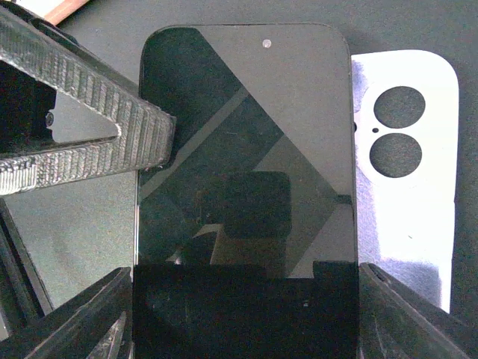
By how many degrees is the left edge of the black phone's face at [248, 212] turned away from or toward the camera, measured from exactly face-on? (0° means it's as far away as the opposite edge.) Away by 2 deg
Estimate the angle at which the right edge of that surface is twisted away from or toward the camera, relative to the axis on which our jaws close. Toward by 3 deg
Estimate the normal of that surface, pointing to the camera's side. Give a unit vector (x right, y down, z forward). [-0.07, -0.13, -0.99]
